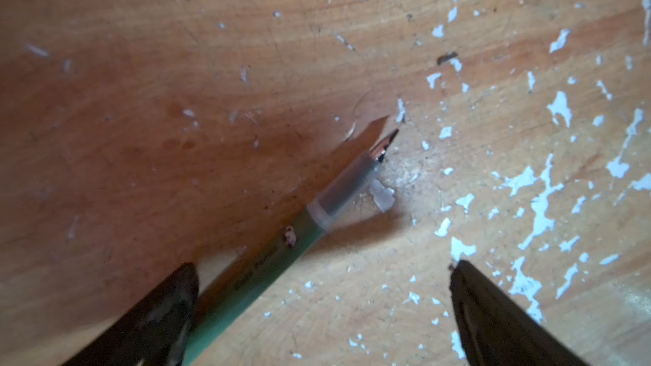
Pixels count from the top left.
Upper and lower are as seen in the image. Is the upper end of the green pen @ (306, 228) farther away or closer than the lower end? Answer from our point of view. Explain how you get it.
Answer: Ends: upper (400, 132); lower (178, 358)
Axis, lower to upper (right, down, forward): (0.73, -0.68, -0.08)
Result: Closer.
